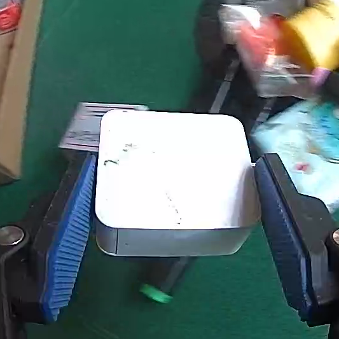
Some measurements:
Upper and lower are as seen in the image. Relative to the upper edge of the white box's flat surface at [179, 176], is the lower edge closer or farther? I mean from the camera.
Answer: closer
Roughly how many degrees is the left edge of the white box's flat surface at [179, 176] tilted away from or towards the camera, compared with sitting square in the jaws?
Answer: 9 deg towards
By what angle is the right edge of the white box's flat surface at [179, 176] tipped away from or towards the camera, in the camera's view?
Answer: 11 deg away
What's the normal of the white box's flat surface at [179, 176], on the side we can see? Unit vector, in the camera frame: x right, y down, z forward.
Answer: x=0.15, y=-0.46, z=-0.87
